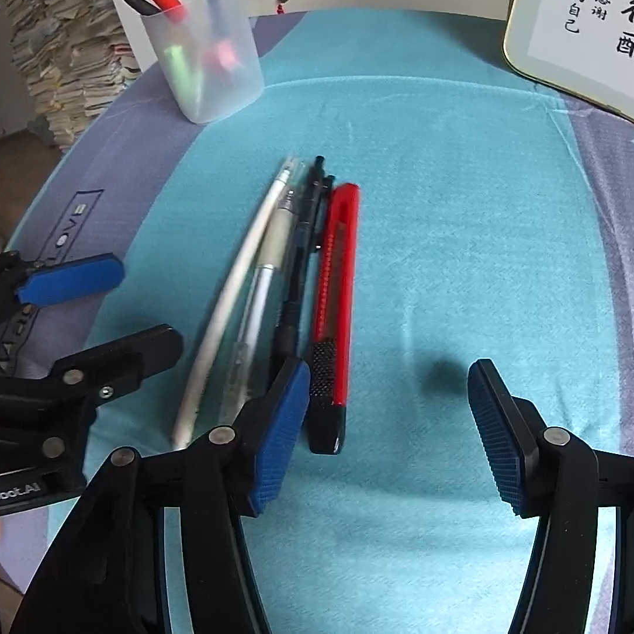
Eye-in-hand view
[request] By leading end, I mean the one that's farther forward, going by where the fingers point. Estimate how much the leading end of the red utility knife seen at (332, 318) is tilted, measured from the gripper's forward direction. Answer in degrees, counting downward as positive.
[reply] -43
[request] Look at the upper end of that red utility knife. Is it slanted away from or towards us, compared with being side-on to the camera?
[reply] Away from us
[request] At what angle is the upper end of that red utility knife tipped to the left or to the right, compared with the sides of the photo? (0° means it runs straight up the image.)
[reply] 5° to the right
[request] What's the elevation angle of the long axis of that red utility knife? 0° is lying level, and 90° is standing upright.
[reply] 2°
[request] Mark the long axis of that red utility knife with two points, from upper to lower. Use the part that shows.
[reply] (347, 182) and (323, 454)
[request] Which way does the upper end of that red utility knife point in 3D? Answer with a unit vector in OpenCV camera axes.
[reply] [0.10, -0.91, 0.41]
